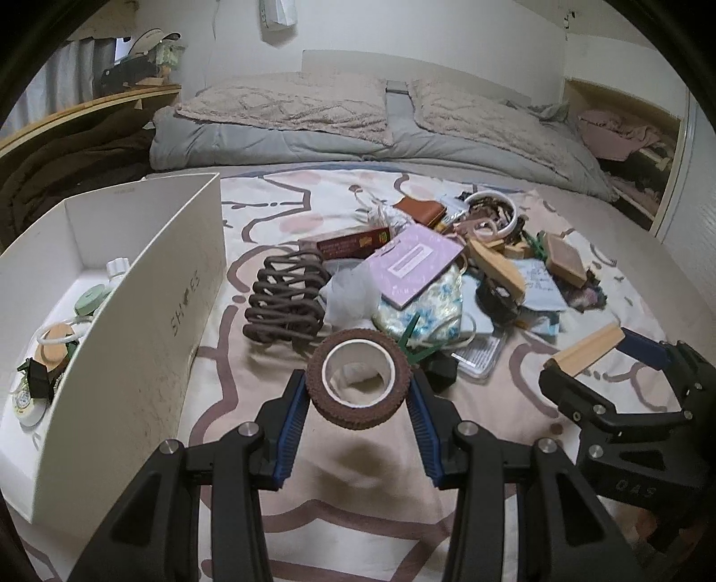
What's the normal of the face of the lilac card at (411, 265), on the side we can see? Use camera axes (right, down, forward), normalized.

(-0.20, -0.64, -0.74)

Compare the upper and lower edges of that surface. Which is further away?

The upper edge

